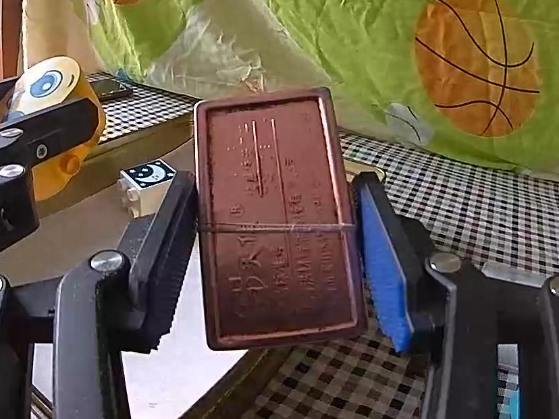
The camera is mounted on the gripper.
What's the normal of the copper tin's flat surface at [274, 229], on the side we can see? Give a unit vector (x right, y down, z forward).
[-0.04, -0.21, -0.98]
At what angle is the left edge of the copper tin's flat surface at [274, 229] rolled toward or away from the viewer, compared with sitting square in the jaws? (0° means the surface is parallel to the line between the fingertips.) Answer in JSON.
{"direction": "away", "degrees": 3}
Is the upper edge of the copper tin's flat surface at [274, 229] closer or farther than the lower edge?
Farther.
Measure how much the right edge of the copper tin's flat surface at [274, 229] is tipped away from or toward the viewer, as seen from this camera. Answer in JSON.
{"direction": "toward", "degrees": 3}
